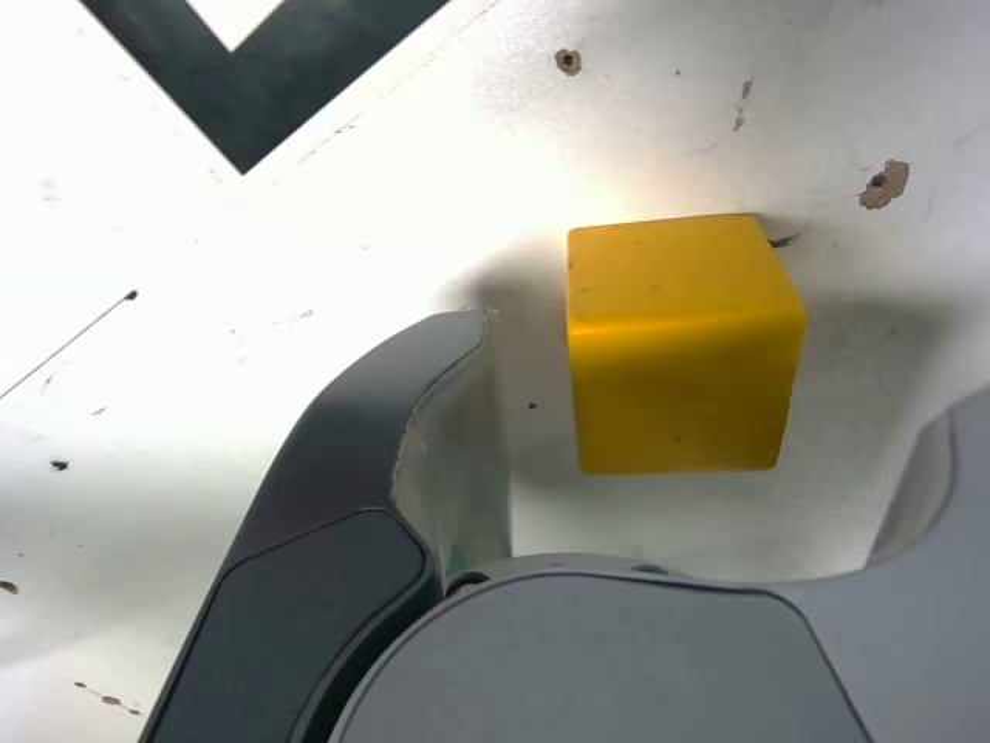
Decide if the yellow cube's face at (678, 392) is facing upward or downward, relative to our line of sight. Down
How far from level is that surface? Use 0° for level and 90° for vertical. 1°
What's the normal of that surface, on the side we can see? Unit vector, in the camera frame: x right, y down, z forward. [-0.10, 0.60, -0.79]
